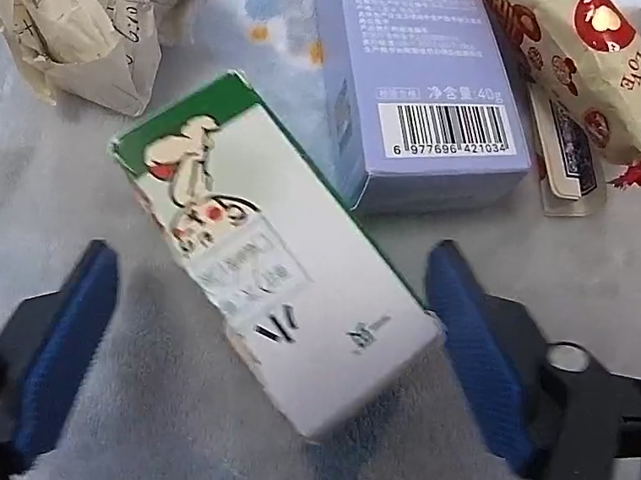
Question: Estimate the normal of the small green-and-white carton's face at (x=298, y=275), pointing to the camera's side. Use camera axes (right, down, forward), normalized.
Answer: [0.09, -0.20, -0.98]

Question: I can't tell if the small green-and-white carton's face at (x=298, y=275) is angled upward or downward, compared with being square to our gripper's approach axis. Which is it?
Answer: up

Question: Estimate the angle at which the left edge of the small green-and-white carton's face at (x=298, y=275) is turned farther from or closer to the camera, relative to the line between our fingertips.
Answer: farther by 1 deg

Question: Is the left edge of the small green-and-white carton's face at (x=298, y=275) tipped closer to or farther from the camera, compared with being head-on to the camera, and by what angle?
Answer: closer by 3 deg

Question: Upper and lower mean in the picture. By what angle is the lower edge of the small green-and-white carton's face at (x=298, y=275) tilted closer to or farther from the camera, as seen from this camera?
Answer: closer by 8 deg

